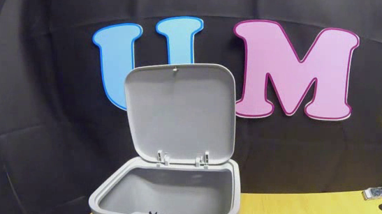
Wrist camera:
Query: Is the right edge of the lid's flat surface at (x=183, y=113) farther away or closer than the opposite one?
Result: closer
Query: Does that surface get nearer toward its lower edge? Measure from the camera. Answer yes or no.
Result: no
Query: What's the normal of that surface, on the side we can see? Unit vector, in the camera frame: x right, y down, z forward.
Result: [-0.18, 0.25, -0.95]
